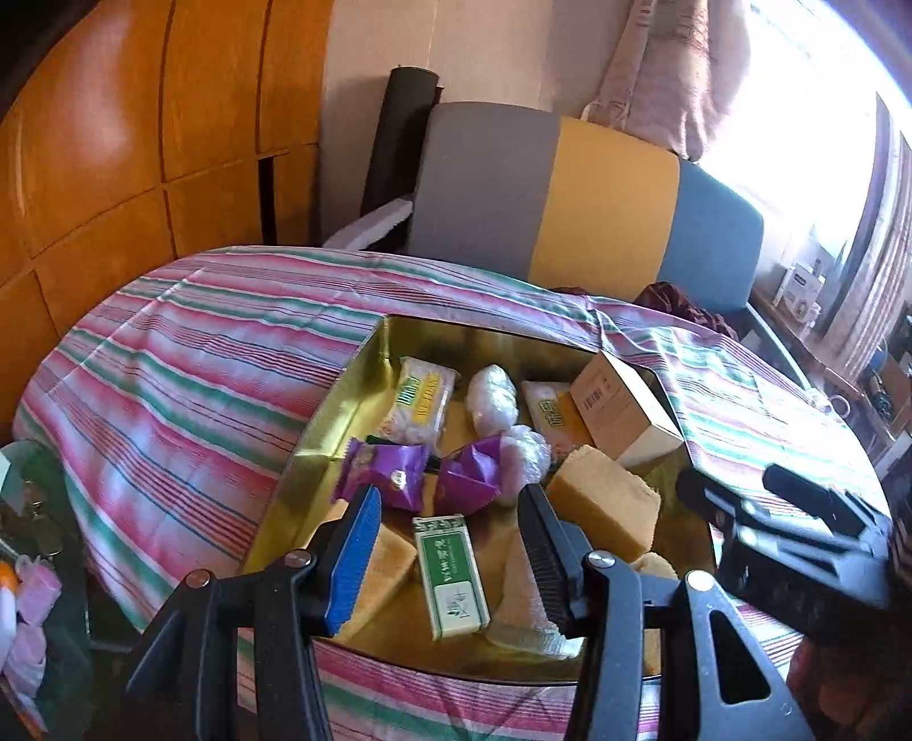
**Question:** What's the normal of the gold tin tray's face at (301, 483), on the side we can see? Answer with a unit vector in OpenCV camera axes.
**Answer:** (0.99, 0.15, -0.05)

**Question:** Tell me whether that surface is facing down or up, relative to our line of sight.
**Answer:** down

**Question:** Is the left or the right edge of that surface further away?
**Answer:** right

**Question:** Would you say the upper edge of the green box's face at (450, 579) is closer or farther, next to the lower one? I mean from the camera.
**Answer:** farther

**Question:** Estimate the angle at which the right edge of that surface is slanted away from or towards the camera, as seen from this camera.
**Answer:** away by 2°

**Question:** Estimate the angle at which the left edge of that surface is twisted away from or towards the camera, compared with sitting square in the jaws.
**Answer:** towards by 1°

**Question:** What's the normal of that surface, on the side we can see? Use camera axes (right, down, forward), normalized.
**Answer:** (0.05, -0.78, -0.62)

